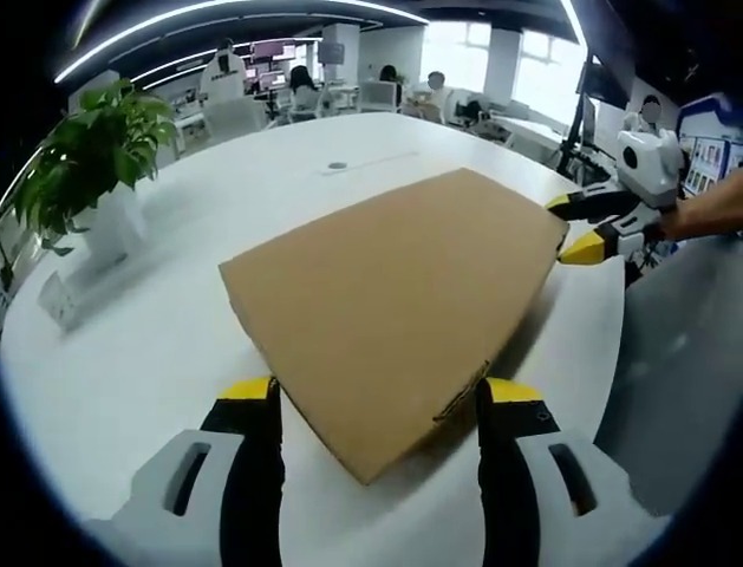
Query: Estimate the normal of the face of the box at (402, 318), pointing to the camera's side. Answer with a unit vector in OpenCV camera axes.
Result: (0.05, -0.66, -0.75)
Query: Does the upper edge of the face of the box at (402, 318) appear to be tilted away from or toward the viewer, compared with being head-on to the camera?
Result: away from the viewer
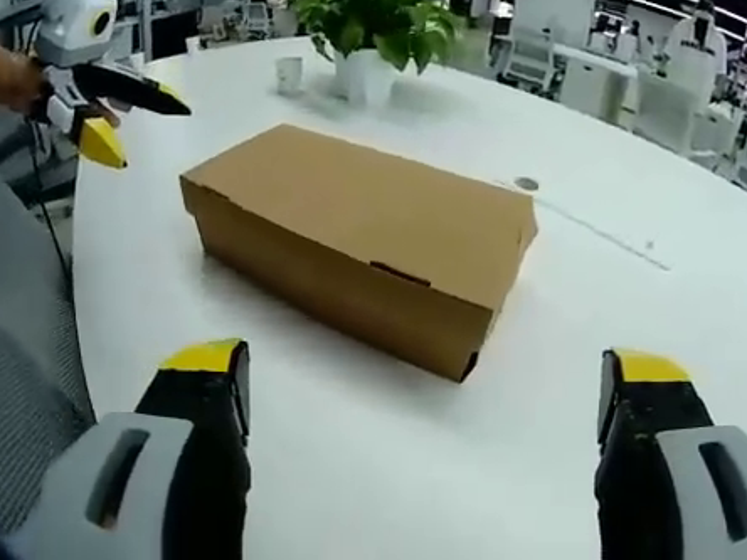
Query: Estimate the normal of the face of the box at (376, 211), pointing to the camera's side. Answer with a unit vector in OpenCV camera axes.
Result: (0.03, -0.70, -0.71)
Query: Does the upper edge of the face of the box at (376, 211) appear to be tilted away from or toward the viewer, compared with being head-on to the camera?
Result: away from the viewer
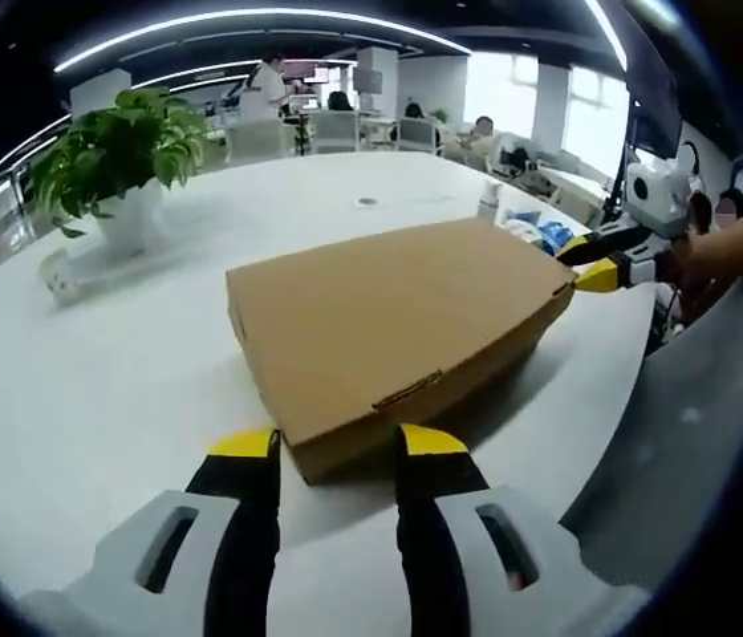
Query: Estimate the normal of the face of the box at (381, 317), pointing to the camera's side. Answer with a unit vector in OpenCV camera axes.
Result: (0.06, -0.75, -0.66)
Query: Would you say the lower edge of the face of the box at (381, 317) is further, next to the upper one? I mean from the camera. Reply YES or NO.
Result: NO
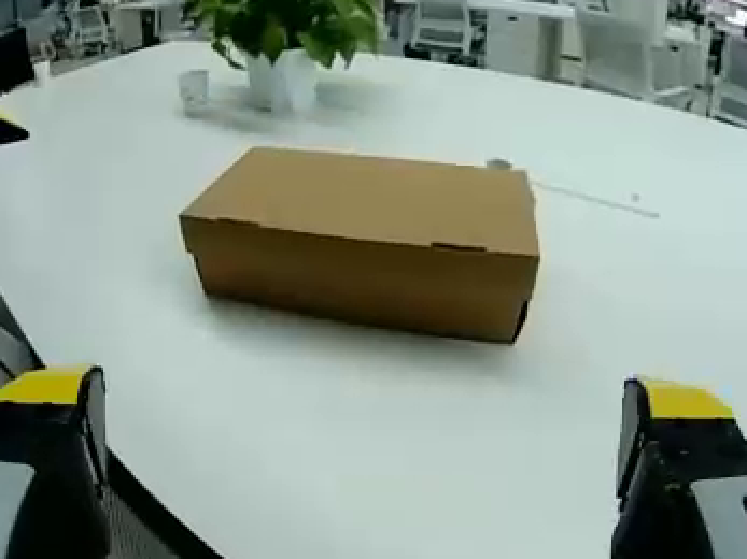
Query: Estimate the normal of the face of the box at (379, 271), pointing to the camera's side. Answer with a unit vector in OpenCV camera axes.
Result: (-0.22, 0.64, -0.74)
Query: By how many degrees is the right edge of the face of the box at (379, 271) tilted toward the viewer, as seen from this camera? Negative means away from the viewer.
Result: 16
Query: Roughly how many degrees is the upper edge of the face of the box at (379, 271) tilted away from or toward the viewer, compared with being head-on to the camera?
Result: toward the viewer by 40°
